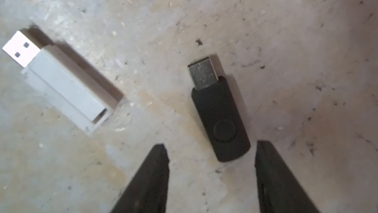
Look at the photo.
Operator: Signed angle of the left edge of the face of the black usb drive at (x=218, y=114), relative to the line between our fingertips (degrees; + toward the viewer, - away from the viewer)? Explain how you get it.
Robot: Normal (right, down, forward): (-0.04, 0.45, -0.89)
Line between the fingertips: (1.00, 0.02, -0.09)
Result: 3
